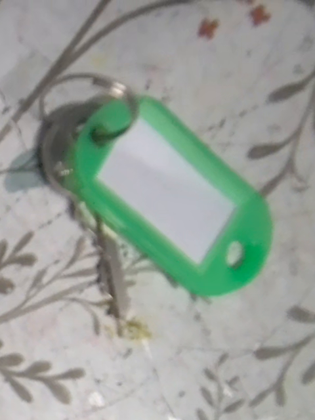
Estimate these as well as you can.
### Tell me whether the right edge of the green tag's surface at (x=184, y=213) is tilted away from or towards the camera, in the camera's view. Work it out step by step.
Normal (right, down, forward): x=0.63, y=-0.18, z=-0.75
Result: Away.

